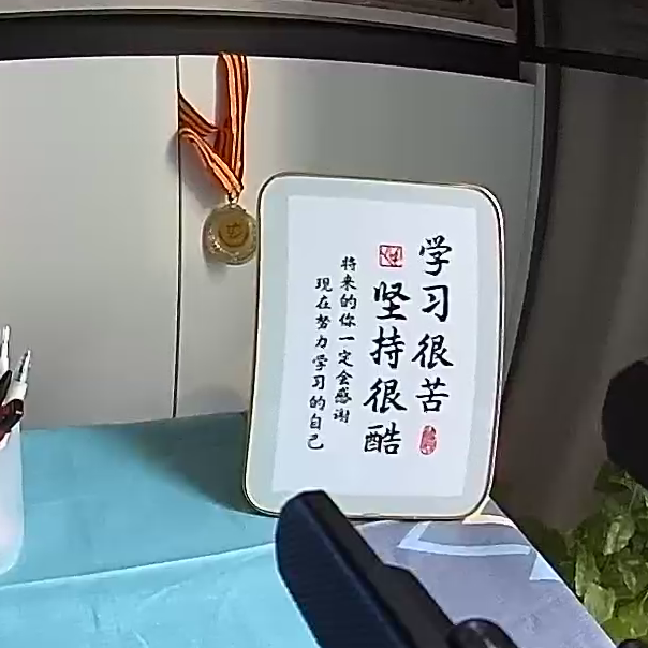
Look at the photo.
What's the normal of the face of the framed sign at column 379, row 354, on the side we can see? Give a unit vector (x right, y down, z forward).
[0.18, -0.05, -0.98]

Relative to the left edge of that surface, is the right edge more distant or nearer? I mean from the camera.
more distant

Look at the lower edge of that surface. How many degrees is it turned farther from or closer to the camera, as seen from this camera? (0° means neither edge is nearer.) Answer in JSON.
{"direction": "none", "degrees": 0}

